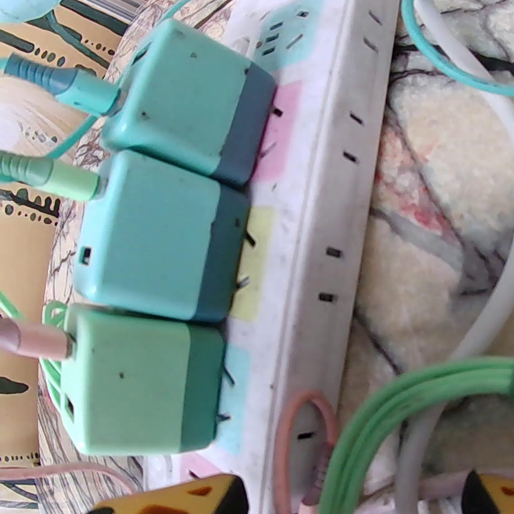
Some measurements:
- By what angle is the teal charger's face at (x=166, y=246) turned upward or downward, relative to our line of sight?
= downward by 3°
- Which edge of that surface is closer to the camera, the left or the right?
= the left edge
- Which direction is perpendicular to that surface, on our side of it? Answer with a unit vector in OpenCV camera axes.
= (0.58, 0.07, -0.81)
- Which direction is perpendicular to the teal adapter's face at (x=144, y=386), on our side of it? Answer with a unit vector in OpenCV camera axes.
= (0.57, 0.05, -0.82)
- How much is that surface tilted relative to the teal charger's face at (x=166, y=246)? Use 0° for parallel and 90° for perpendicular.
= 1°
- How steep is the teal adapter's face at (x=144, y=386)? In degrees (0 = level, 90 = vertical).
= 85°
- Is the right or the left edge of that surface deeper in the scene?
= the right edge
